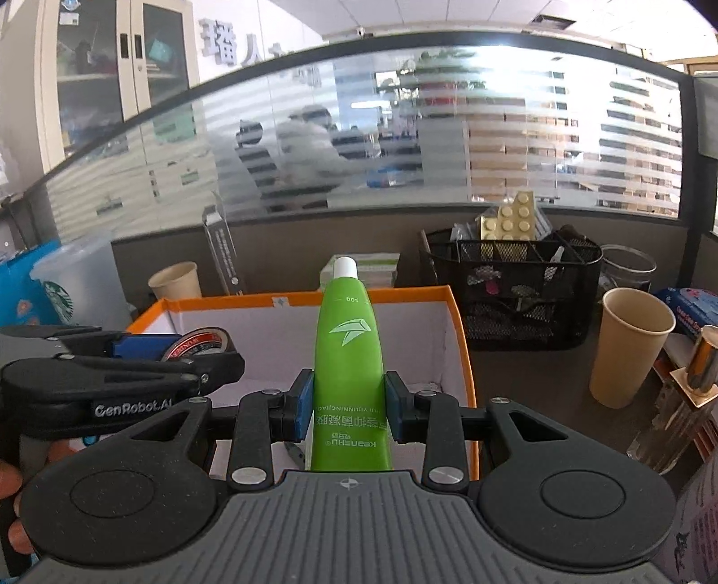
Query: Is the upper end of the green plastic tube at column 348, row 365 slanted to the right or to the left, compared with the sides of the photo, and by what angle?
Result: 3° left.
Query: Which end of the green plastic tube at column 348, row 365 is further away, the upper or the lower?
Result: Upper.
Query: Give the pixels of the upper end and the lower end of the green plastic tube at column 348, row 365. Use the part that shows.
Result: column 343, row 257 and column 353, row 473
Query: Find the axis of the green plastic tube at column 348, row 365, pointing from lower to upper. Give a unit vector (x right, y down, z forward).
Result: (-0.06, -0.64, 0.76)
